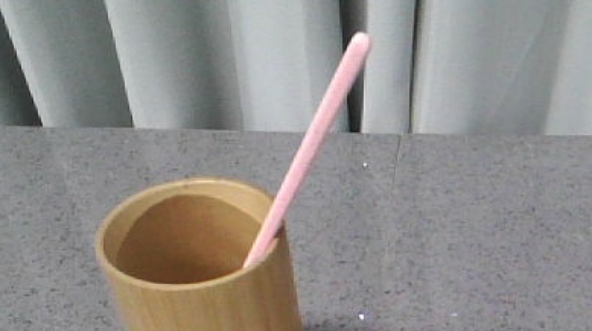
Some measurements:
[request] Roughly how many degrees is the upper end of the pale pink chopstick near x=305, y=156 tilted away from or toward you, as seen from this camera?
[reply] 32° toward
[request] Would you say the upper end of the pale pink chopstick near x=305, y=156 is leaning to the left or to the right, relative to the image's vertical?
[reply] Right
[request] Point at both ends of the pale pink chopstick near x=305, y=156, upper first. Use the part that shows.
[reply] x=366, y=34 and x=248, y=270
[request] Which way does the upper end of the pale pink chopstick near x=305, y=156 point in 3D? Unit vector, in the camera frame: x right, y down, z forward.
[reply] [0.39, -0.76, -0.52]
